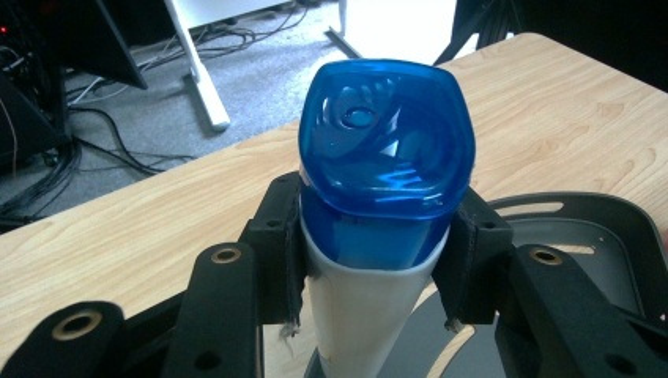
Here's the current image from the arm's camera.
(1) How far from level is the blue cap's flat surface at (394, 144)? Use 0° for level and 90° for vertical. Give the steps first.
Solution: Normal (right, down, forward): x=-0.03, y=-0.34, z=-0.94
Up: x=-0.06, y=-0.64, z=-0.76
Result: 20 degrees.
